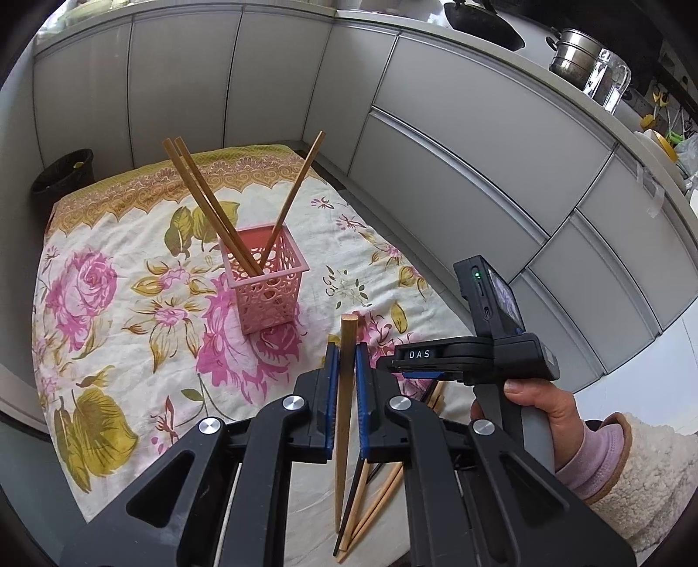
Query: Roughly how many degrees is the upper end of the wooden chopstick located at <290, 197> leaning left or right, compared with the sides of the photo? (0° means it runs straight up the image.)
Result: 25 deg right.
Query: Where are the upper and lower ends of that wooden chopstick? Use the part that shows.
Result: <324, 131> and <261, 266>
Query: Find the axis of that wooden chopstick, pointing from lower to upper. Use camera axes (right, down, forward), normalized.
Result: (0.43, -0.89, -0.17)
